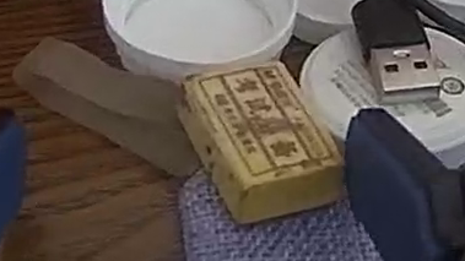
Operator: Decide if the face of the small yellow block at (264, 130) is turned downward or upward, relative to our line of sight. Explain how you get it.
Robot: Normal (right, down, forward): x=0.13, y=-0.67, z=-0.73
Result: up
